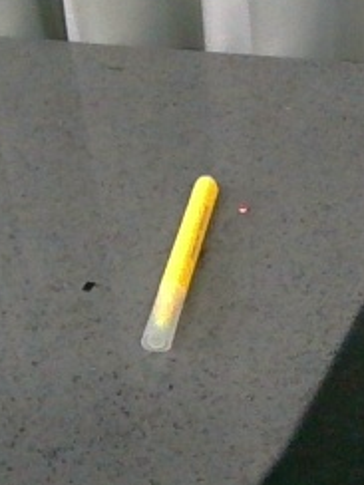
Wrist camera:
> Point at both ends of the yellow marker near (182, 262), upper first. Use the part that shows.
(211, 176) and (152, 351)
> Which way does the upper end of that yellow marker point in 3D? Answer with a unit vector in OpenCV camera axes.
[0.23, -0.68, 0.70]
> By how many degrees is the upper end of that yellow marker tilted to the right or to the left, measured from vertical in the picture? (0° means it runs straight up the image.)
Right by 19 deg.
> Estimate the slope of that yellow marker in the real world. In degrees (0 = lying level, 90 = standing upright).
3 deg.
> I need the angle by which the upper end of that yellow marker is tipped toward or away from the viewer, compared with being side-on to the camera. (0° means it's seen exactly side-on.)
Away by 44 deg.
